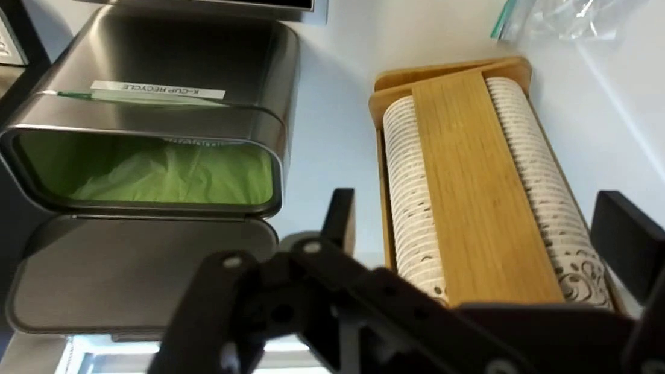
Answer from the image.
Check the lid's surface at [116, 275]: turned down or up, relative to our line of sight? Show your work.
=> Normal (right, down, forward): x=0.04, y=-0.39, z=-0.92
Result: Up.
